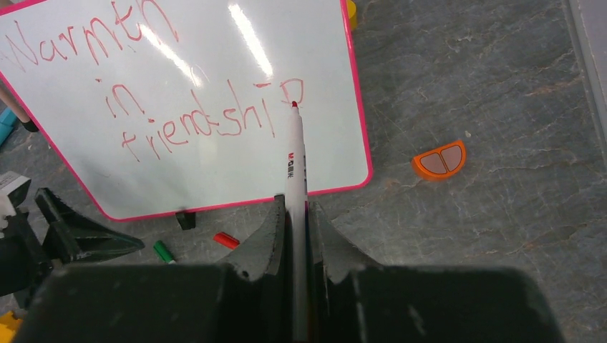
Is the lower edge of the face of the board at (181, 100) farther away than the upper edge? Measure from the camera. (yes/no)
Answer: Yes.
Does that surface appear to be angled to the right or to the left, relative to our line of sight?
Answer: Left.
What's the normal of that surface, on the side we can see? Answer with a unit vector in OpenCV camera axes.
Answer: x=-0.09, y=0.53, z=-0.85
